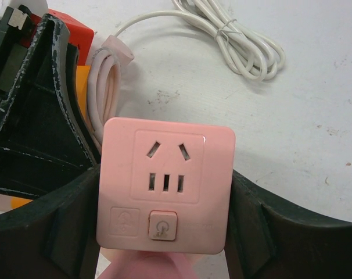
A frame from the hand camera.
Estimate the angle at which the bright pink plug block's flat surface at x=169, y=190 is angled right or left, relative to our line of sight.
2 degrees right
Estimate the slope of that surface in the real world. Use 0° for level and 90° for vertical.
23 degrees
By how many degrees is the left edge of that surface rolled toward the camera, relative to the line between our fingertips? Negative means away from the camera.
1
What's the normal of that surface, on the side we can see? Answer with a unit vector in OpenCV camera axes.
x=0.07, y=-0.03, z=-1.00
